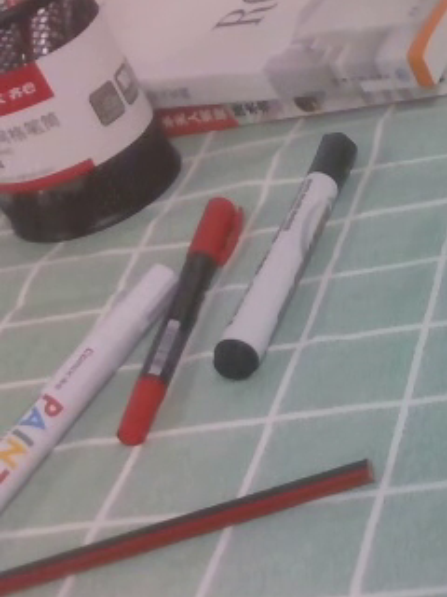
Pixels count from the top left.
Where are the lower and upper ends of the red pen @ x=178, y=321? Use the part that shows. x=125, y=444 and x=229, y=200
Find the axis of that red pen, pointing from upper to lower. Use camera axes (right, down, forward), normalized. x=-0.25, y=0.66, z=-0.71
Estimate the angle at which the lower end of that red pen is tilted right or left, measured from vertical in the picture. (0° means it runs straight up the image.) 23° left
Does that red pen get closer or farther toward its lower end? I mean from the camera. closer
